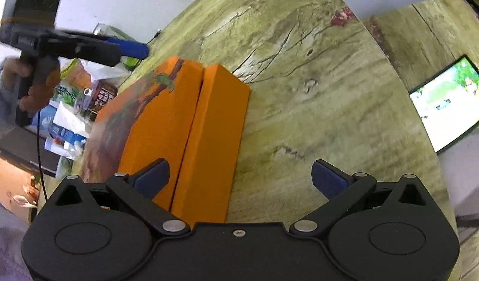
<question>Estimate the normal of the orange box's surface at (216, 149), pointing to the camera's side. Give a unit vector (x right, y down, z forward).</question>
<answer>(0.75, -0.04, -0.66)</answer>
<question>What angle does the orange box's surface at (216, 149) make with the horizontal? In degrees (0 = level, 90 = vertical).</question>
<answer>89 deg</answer>
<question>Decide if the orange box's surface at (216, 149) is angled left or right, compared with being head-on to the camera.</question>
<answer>right</answer>
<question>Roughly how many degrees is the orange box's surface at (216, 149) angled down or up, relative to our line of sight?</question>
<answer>0 deg</answer>
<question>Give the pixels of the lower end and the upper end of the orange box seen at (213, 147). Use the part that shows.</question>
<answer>(193, 226) and (234, 68)</answer>
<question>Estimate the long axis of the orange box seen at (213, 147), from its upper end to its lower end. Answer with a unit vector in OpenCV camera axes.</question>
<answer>(-0.21, 0.94, -0.28)</answer>
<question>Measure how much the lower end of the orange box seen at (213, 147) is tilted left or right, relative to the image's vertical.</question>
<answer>left by 14 deg</answer>
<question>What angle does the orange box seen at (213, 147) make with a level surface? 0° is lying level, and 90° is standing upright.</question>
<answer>2 deg</answer>
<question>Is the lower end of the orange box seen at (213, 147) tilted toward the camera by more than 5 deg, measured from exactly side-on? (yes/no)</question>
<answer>yes</answer>
